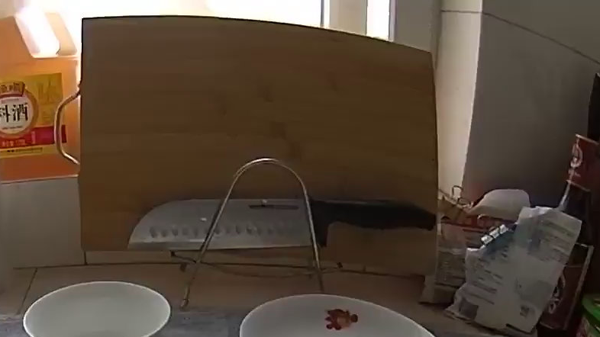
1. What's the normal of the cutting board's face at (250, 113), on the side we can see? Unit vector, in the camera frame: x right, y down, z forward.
x=0.23, y=-0.15, z=-0.96
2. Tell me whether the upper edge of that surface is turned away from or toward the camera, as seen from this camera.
away
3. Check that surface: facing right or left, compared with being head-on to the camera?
right
